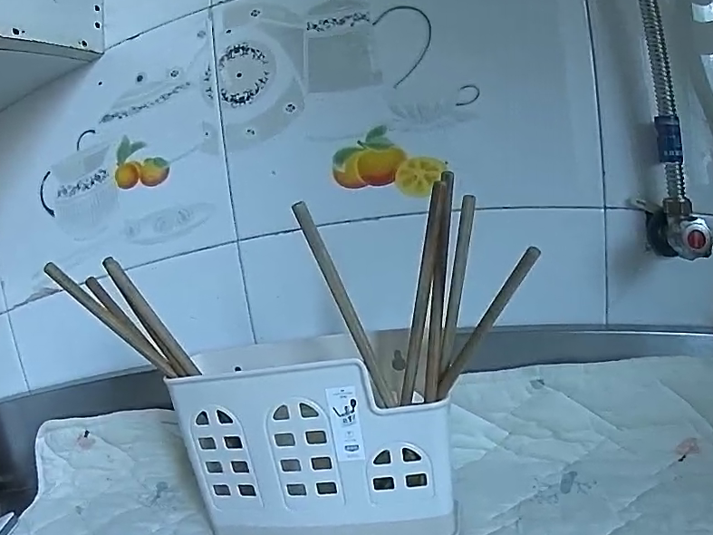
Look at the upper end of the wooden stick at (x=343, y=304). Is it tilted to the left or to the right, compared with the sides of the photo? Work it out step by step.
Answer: Ends: upper (x=297, y=202); lower (x=390, y=406)
Result: left
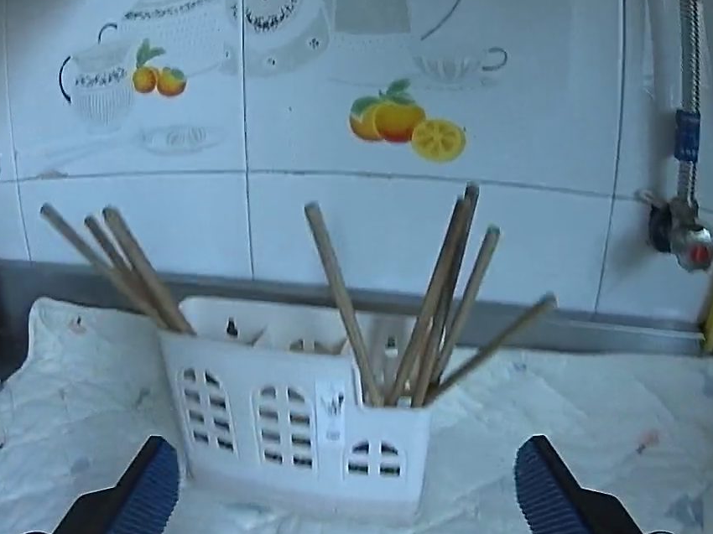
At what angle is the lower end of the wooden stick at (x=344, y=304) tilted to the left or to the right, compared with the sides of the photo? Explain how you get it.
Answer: Ends: lower (x=379, y=406); upper (x=309, y=203)
Result: 19 degrees right
